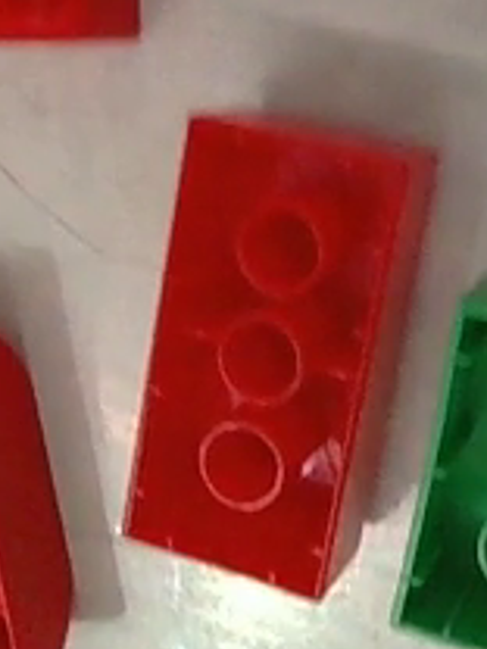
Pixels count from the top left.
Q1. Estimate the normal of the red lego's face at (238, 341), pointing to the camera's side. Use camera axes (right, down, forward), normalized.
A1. [-0.35, 0.21, -0.91]

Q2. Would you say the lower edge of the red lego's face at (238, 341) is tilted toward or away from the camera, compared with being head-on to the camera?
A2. Away

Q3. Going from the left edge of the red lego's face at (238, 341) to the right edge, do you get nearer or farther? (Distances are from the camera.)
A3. Nearer

